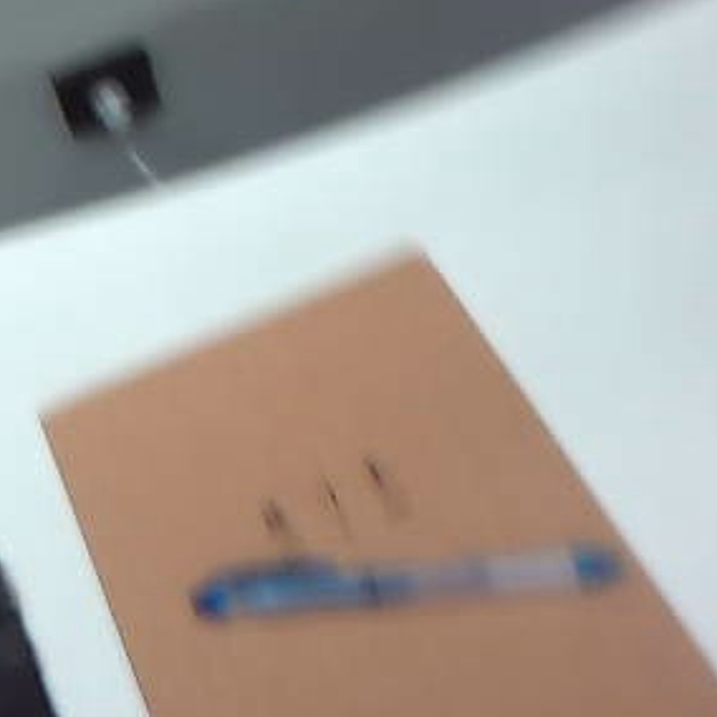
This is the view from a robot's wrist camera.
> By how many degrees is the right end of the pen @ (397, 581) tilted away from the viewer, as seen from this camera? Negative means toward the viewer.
4
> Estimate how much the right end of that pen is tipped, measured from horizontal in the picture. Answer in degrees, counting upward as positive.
4
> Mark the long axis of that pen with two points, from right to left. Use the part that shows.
(619, 564) and (192, 596)
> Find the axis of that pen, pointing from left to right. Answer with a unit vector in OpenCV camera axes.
[0.99, -0.13, 0.07]
